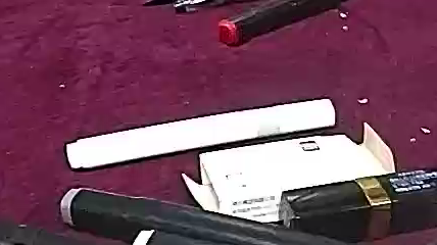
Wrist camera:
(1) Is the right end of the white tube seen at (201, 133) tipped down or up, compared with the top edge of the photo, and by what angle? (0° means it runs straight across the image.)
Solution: 9 degrees up
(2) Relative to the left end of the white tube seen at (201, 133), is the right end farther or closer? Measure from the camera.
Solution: farther
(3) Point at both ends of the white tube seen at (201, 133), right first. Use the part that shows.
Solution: (335, 112) and (66, 157)
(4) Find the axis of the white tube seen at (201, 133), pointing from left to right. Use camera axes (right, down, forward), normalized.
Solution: (0.96, -0.17, 0.21)
